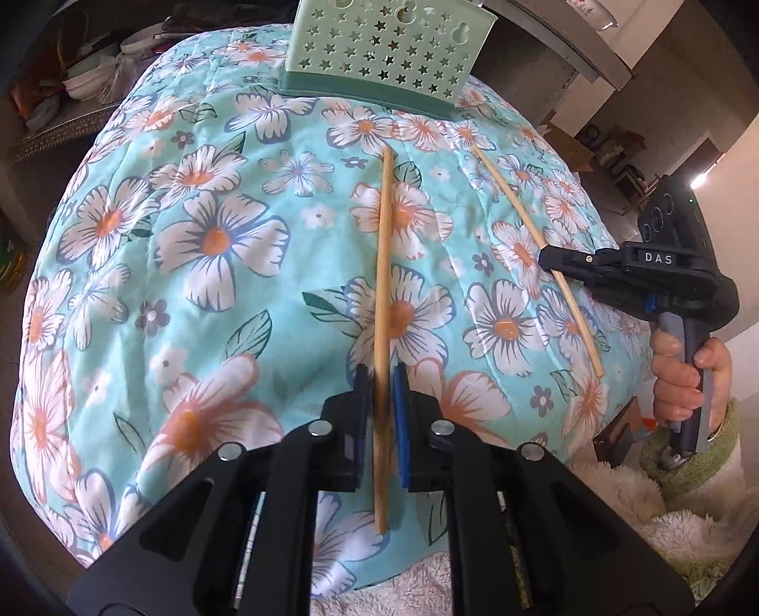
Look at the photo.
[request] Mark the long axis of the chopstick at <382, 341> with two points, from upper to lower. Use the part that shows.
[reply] <385, 146> and <378, 534>
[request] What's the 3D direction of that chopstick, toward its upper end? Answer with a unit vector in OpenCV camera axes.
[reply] (0.02, -0.88, 0.47)
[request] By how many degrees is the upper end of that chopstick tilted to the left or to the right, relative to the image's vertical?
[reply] Right by 1°
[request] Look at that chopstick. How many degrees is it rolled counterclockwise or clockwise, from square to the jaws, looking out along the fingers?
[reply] CW by 1°
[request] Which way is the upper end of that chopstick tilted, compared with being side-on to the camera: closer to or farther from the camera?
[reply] Farther
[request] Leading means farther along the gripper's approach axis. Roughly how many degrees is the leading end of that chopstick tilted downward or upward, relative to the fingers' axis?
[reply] Up by 46°
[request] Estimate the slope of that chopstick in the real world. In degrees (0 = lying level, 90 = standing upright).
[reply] 0°
